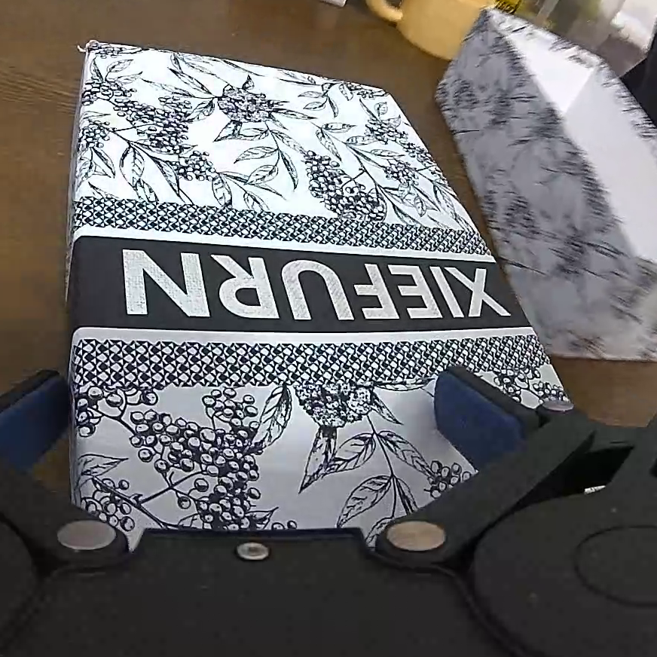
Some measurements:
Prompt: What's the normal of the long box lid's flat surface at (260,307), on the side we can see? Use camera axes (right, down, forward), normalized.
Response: [0.36, -0.55, -0.76]

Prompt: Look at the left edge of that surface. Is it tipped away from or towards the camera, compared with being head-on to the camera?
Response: towards

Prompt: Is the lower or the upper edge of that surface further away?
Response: upper

